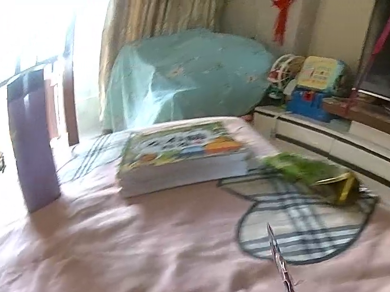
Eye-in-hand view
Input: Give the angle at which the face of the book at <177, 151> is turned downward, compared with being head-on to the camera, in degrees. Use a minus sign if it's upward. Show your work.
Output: Normal (right, down, forward): (-0.05, -0.95, -0.30)
Result: -72
